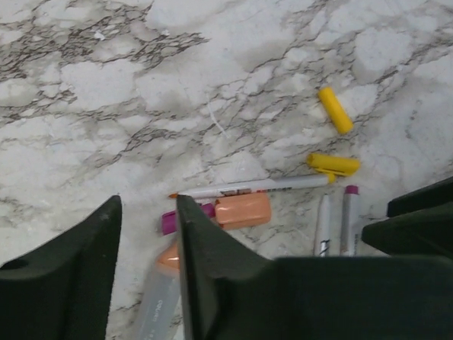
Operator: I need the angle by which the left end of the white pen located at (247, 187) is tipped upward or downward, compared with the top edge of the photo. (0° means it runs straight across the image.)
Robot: 6° downward
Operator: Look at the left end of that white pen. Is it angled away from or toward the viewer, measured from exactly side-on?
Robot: toward the viewer
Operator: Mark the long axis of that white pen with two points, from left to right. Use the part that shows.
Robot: (169, 195) and (334, 178)
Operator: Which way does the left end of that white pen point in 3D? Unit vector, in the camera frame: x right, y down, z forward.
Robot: x=-0.94, y=0.09, z=-0.32
